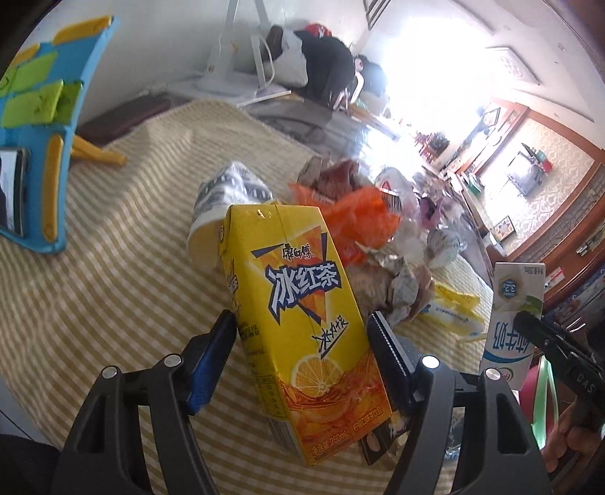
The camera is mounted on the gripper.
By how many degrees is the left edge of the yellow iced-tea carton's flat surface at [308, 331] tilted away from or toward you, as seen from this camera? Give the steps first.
Normal (right, down, forward): (0.41, -0.43, -0.80)
Result: 26 degrees toward
